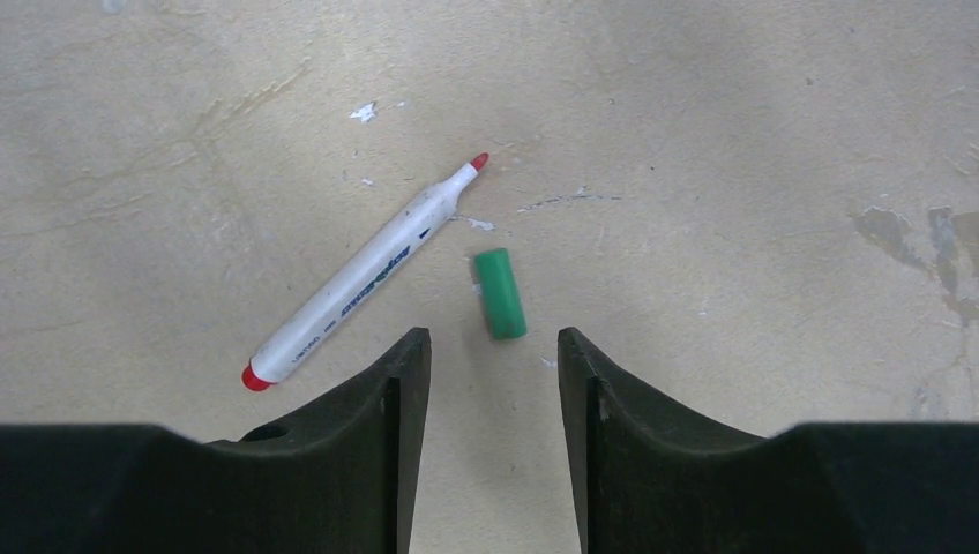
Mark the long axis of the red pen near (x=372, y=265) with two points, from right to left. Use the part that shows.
(x=486, y=153) and (x=249, y=389)
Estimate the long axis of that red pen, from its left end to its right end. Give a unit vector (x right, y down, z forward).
x=0.72, y=-0.70, z=-0.04
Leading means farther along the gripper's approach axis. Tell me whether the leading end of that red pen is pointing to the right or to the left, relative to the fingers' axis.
right
